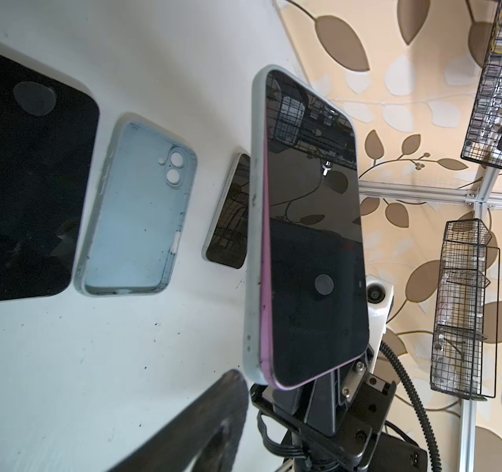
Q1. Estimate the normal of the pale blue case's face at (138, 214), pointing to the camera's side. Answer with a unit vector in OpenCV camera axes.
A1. (0.76, 0.12, -0.64)

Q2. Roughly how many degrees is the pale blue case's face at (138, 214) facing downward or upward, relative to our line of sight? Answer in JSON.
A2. {"direction": "down", "degrees": 6}

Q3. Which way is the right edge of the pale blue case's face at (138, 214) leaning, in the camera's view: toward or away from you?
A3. Away.

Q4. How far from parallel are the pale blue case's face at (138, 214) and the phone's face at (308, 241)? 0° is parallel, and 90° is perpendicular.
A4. 26 degrees.

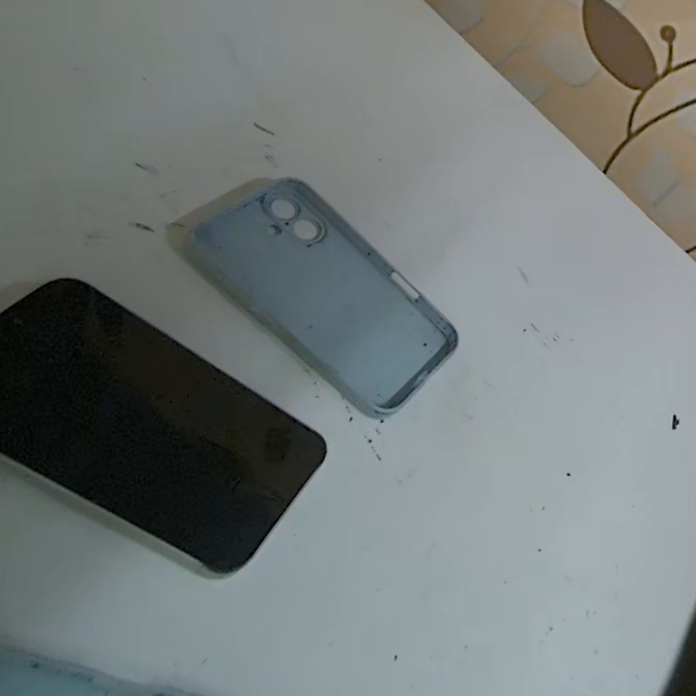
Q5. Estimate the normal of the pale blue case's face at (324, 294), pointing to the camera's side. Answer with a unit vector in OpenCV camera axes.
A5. (0.38, -0.45, -0.81)

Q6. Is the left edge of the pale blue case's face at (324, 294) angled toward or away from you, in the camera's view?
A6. Toward.

